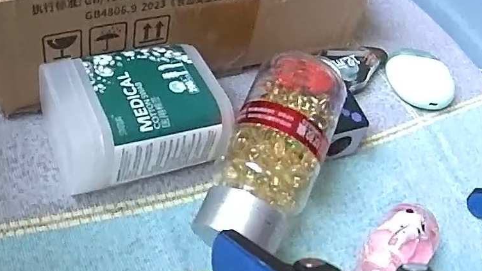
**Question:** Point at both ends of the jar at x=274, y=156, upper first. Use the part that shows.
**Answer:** x=312, y=54 and x=230, y=254

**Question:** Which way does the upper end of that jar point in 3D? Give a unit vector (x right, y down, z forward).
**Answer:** [0.38, -0.84, 0.39]

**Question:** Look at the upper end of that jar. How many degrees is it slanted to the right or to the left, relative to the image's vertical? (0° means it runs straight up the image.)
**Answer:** to the right by 22 degrees

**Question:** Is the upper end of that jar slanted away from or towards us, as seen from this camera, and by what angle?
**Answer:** away from us by 23 degrees

